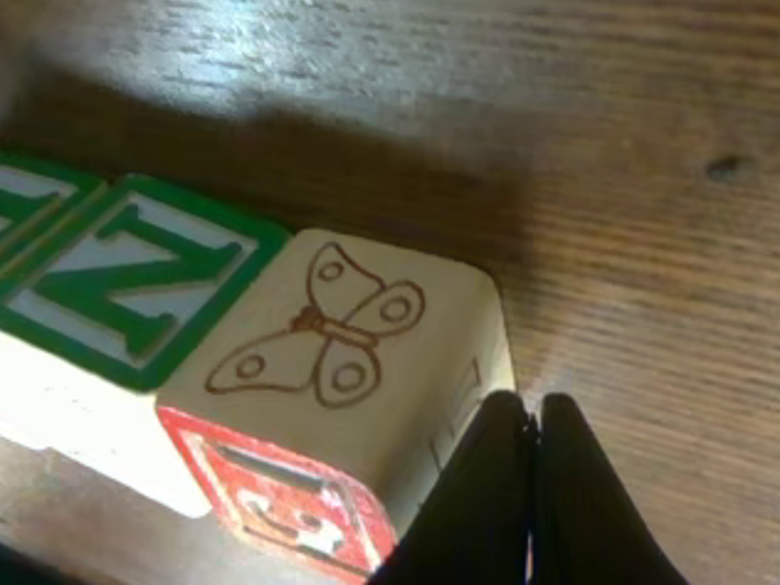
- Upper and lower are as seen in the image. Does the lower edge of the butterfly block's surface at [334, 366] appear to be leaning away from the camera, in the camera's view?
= no
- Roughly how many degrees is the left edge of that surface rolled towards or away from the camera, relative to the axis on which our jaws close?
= away by 3 deg
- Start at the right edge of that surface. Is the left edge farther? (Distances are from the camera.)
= yes
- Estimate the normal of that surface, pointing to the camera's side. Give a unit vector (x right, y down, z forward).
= [-0.17, -0.63, -0.76]
